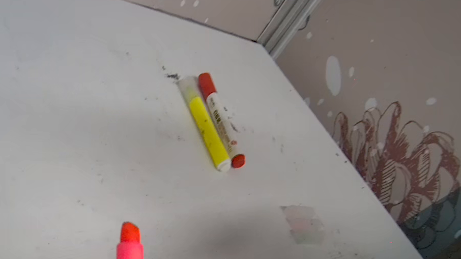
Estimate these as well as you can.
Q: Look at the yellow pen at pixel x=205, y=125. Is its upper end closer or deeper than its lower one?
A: deeper
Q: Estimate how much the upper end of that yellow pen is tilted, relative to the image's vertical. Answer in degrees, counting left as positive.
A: 25
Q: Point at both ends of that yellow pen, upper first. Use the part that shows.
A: x=183, y=77 and x=226, y=170
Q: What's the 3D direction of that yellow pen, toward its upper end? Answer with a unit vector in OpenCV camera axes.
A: (-0.39, -0.66, 0.65)
